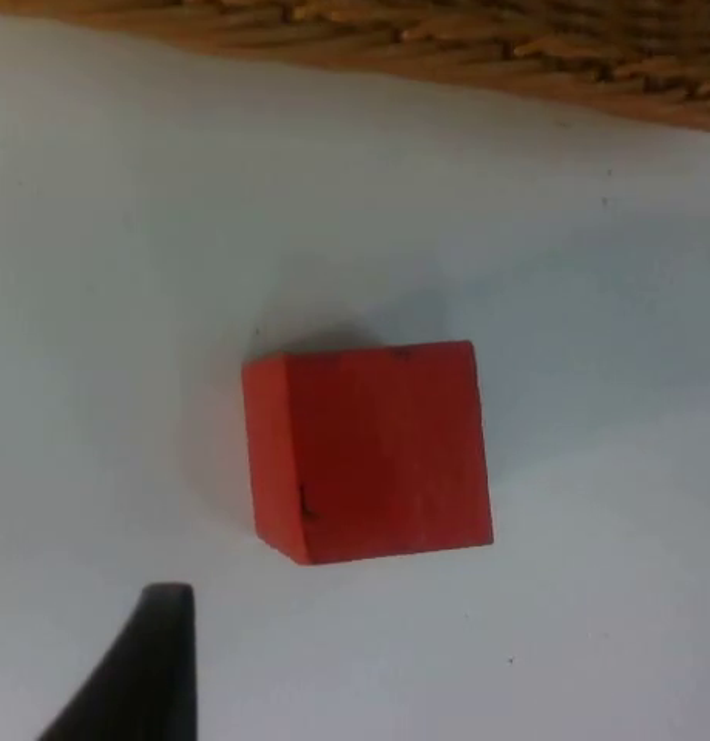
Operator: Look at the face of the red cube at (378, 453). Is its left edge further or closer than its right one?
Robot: Closer
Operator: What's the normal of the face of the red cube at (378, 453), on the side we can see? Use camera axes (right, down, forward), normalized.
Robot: [0.30, -0.08, -0.95]
